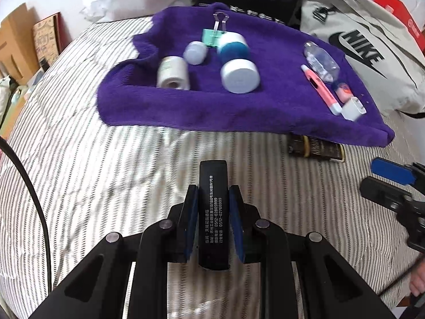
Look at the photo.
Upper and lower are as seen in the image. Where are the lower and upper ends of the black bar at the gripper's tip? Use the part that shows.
(213, 270) and (215, 160)
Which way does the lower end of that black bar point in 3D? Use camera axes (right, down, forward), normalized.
[-0.01, 0.90, -0.43]
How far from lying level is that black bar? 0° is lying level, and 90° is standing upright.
2 degrees
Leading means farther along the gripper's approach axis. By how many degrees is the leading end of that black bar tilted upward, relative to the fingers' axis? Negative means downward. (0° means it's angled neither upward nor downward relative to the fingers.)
45
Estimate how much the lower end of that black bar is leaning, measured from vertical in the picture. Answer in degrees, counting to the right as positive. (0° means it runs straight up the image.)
-1
